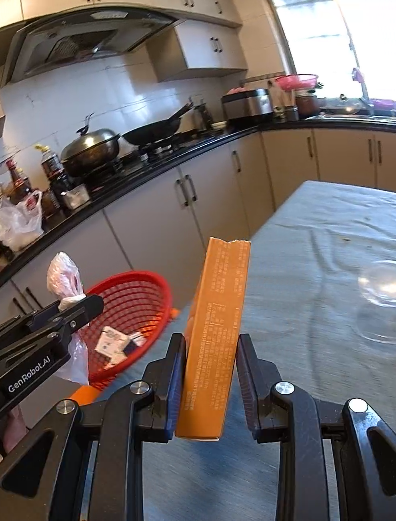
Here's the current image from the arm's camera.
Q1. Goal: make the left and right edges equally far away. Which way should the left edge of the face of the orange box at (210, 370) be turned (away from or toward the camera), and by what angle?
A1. Turn it 7° away from the camera

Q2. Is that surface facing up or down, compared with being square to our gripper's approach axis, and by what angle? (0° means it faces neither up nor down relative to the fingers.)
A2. 27° up

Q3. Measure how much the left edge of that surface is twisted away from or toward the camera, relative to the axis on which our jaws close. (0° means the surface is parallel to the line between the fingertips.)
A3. 6° toward

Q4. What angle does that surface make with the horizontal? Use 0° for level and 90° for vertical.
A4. 43°

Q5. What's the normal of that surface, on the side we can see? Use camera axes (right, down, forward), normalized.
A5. (0.06, -0.28, -0.96)

